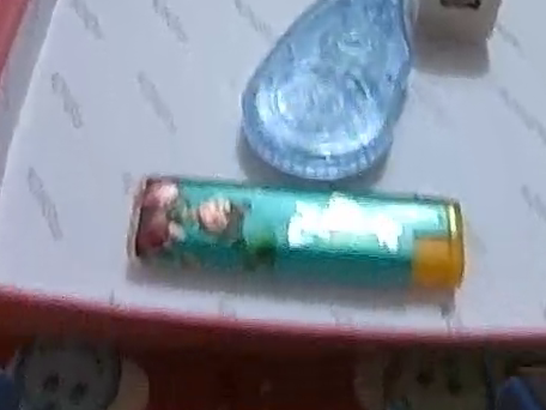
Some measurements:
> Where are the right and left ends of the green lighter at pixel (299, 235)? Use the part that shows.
(466, 253) and (132, 214)
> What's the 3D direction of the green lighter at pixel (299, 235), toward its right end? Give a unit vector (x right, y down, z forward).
x=0.99, y=0.11, z=-0.04
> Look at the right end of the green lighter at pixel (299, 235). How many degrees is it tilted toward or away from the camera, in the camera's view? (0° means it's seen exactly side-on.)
0 degrees
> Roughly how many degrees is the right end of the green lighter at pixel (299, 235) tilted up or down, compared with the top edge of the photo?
down by 7 degrees
